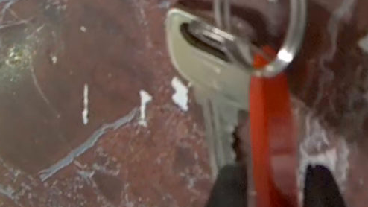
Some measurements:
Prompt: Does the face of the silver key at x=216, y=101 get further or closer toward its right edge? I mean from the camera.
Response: closer

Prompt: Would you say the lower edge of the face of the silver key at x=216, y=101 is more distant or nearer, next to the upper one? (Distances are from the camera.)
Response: more distant

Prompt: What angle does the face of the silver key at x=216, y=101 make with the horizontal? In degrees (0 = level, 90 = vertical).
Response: 8 degrees

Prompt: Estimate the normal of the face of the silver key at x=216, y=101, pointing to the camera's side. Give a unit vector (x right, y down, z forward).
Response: (-0.59, 0.64, -0.49)

